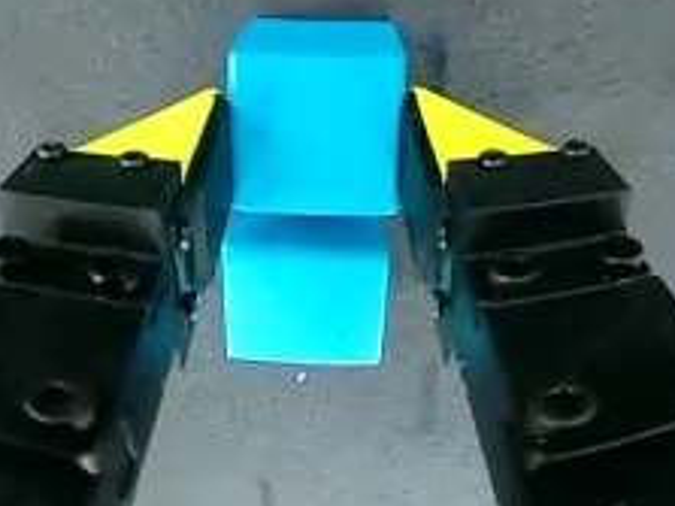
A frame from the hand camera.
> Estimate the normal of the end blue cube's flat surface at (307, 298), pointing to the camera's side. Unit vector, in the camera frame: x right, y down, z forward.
(-0.04, 0.53, -0.84)
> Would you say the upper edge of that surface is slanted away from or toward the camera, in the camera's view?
toward the camera
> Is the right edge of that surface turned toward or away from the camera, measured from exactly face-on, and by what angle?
6 deg toward the camera
